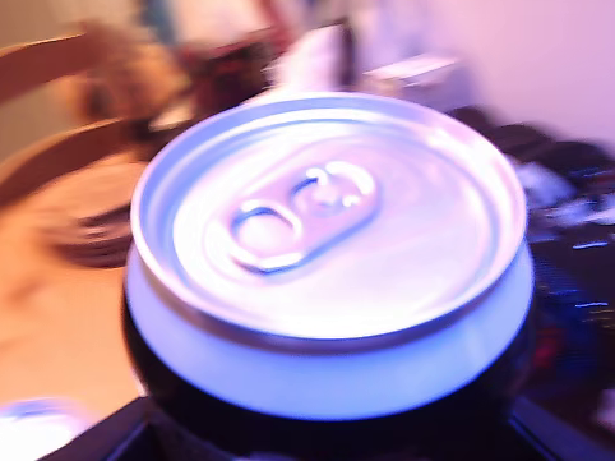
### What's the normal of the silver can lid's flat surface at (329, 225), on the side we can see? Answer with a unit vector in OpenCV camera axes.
(-0.05, -0.72, -0.70)

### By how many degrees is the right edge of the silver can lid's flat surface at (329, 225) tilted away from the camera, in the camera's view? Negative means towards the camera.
-2

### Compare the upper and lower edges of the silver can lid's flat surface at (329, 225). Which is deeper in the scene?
The upper edge

